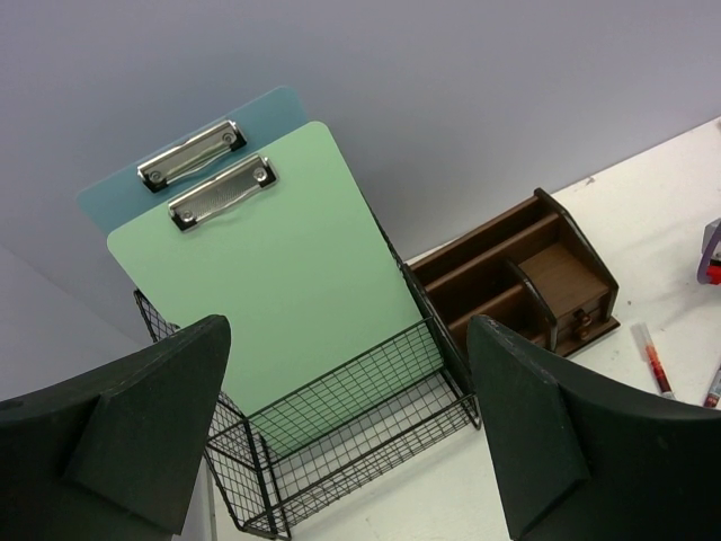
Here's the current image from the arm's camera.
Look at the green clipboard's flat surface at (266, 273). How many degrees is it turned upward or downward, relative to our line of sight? 18 degrees down
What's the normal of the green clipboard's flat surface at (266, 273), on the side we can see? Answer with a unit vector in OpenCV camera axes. (0.24, 0.30, -0.92)
